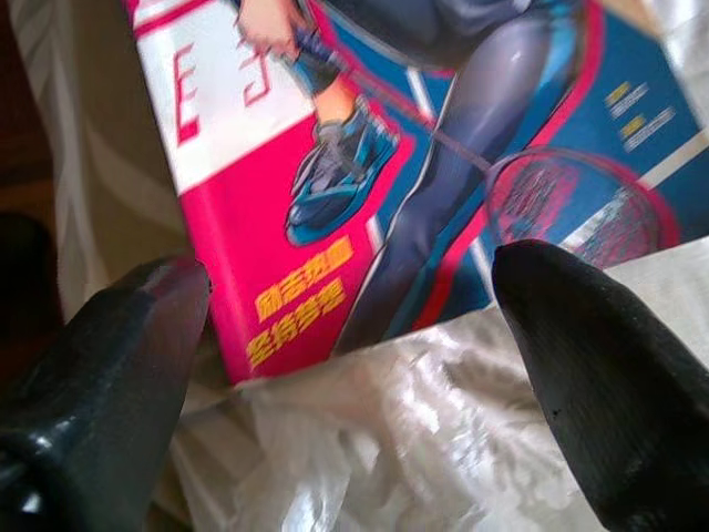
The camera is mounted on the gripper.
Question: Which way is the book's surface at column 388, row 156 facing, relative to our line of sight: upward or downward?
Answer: up

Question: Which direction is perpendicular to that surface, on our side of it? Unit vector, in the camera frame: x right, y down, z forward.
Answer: [-0.01, -0.11, -0.99]

